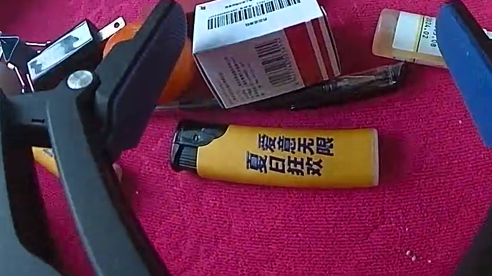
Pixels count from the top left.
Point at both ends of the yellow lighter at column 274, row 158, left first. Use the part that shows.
column 171, row 145 and column 378, row 158
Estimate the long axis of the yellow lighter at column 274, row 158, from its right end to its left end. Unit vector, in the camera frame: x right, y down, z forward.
x=-0.95, y=-0.06, z=0.29
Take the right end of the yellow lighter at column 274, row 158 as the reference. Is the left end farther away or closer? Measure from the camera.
Farther away.
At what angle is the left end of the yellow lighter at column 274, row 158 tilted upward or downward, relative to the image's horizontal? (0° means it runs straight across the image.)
Upward by 3°.
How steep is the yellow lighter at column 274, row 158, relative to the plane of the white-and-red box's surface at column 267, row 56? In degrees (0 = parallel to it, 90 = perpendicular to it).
17°.
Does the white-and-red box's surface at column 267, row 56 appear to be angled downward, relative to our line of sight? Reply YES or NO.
YES
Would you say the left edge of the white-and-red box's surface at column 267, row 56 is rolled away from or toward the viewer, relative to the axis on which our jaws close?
Toward the viewer.
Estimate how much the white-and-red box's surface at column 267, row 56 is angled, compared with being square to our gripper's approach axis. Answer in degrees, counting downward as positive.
2
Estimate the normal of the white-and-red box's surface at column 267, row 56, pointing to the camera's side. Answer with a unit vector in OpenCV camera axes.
x=0.07, y=0.79, z=-0.60
